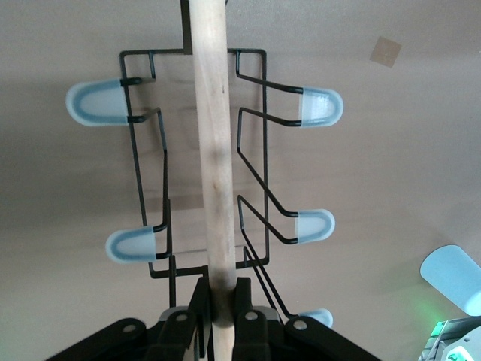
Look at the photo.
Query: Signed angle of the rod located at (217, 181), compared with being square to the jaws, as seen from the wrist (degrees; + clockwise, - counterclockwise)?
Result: 0
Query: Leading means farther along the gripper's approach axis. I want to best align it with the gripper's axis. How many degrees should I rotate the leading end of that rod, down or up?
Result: Turn it 76° up
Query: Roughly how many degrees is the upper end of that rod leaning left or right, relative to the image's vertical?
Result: 3° left
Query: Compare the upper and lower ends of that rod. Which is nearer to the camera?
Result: The upper end
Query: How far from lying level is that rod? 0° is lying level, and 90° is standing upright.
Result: 8°
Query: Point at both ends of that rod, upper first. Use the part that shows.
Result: (209, 0) and (225, 360)
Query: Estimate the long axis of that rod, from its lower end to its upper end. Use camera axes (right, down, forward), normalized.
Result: (-0.02, -0.95, -0.32)
